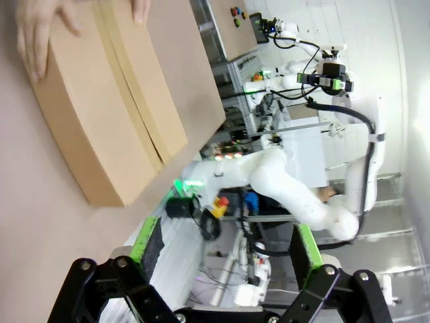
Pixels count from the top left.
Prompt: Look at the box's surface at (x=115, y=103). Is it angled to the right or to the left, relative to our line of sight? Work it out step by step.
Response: Normal (right, down, forward): [0.89, -0.09, -0.45]
Result: To the right.

